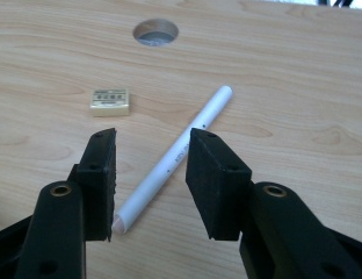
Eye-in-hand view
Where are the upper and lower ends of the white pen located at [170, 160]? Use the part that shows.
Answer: [229, 87] and [113, 231]
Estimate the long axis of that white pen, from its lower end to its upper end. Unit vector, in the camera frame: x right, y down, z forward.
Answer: (0.54, -0.68, 0.50)
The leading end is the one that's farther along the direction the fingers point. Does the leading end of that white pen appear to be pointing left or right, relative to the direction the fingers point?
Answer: right
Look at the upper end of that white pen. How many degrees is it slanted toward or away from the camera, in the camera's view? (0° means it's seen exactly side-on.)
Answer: away by 28 degrees
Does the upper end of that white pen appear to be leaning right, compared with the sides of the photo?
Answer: yes
